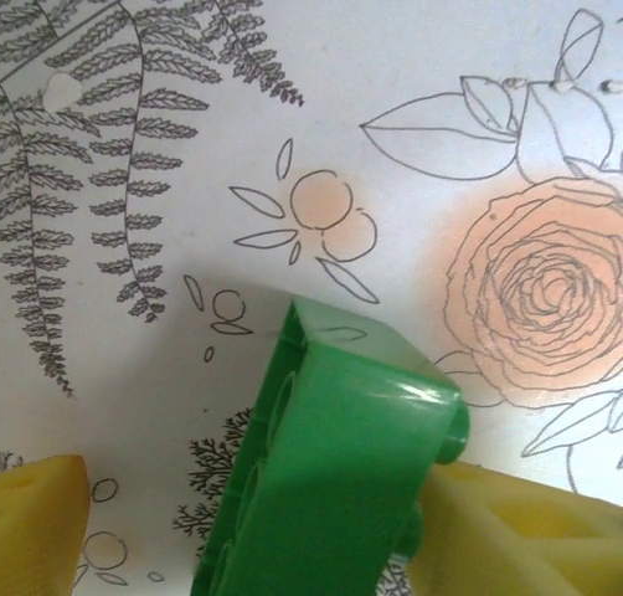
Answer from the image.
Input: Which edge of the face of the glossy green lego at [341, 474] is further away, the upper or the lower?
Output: Lower
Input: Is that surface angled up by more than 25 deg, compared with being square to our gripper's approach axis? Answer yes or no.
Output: No
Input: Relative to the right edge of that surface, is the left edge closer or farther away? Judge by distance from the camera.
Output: Closer
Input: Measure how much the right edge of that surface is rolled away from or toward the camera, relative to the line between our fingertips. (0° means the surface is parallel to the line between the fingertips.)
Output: Toward by 1 deg
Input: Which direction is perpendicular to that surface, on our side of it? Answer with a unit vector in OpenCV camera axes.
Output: [0.13, 0.20, -0.97]
